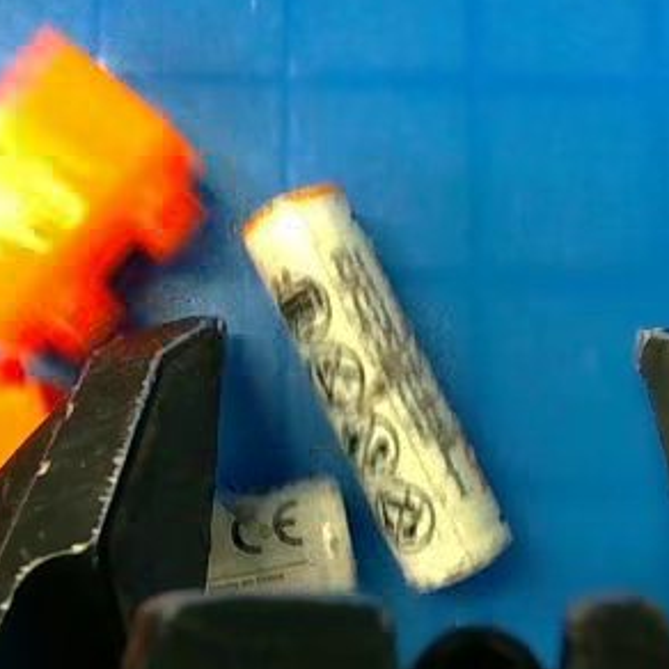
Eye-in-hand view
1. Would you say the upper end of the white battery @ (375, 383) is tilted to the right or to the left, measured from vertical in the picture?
Left
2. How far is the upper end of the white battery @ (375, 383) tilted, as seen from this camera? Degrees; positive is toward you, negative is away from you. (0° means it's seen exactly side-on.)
-4
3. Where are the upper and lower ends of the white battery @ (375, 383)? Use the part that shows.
(286, 194) and (466, 575)
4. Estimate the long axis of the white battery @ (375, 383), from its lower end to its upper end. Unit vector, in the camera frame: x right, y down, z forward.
(-0.42, -0.90, 0.13)
